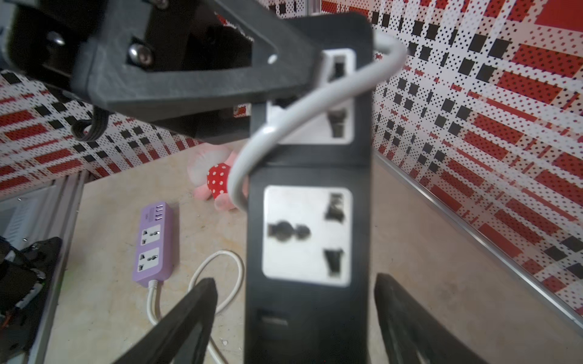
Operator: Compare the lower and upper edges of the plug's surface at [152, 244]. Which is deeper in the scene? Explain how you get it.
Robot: Normal (right, down, forward): [-0.06, -0.67, -0.74]
Result: upper
